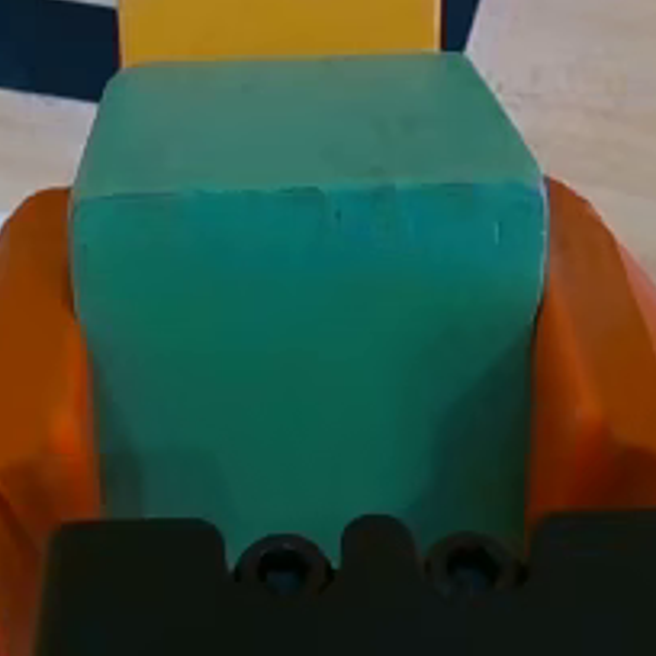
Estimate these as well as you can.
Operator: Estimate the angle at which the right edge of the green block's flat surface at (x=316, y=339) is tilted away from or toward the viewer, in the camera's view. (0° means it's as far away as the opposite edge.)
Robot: away from the viewer by 5°
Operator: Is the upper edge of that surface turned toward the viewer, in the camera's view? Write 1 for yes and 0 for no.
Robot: 1
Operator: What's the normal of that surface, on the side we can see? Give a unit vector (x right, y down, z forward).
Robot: (0.09, 0.44, -0.89)
